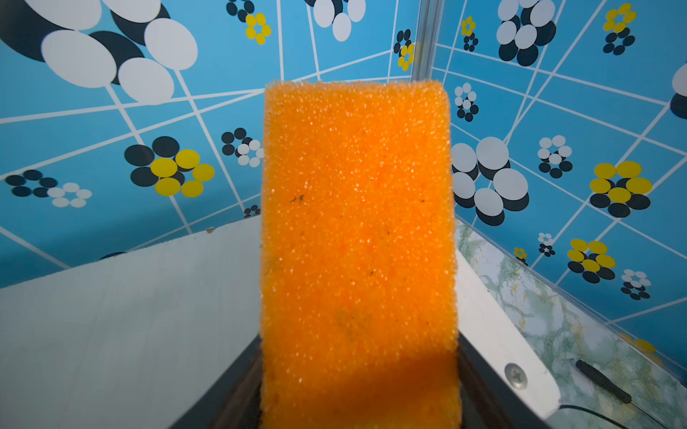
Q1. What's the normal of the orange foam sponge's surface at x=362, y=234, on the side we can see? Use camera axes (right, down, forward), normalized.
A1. [-0.08, -0.01, -1.00]

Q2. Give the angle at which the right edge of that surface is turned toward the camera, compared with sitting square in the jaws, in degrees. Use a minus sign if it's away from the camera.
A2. 2

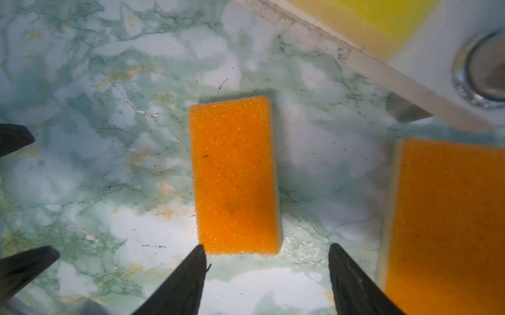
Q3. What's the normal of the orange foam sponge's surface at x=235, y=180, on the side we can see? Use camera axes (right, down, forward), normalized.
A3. [-0.24, 0.04, -0.97]

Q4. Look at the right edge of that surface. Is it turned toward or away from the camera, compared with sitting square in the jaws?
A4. toward the camera

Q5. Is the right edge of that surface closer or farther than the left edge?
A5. closer

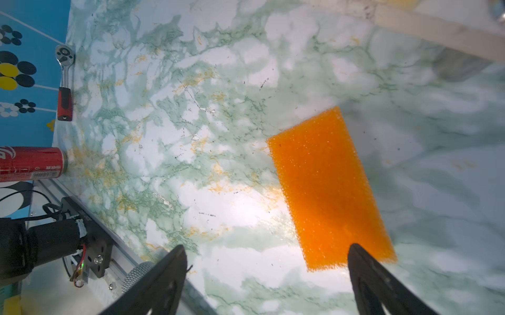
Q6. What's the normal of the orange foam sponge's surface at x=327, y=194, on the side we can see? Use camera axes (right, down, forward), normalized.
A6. [-0.51, 0.02, -0.86]

